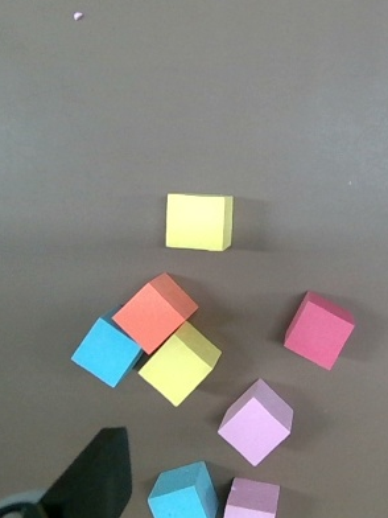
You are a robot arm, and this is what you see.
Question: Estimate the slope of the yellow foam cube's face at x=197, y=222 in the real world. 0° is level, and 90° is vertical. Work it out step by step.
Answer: Normal (right, down, forward): (-0.24, 0.16, -0.96)
Up: (-0.24, 0.14, -0.96)
Result: 1 deg

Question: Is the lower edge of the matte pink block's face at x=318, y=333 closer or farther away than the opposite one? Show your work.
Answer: Normal (right, down, forward): (-0.27, 0.15, -0.95)
Result: farther away

